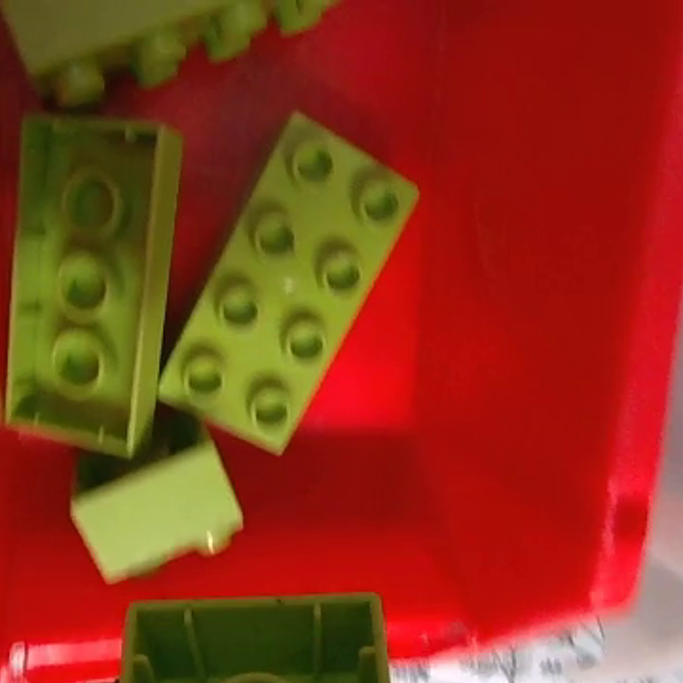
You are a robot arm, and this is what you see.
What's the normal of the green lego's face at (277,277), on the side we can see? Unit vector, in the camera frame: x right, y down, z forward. (0.27, 0.14, -0.95)
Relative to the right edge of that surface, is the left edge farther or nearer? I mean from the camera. nearer
